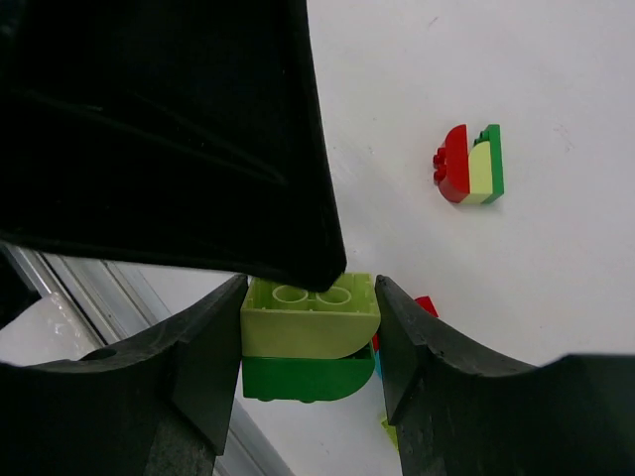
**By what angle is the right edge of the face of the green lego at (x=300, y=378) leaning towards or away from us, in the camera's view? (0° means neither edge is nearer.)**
4° towards.

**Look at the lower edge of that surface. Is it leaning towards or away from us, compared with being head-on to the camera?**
Away.

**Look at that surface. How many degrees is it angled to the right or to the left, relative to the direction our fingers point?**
1° right.

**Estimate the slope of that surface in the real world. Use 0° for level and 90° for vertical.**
33°.

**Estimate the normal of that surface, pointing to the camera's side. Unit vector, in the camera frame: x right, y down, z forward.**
(-0.01, 0.39, -0.92)

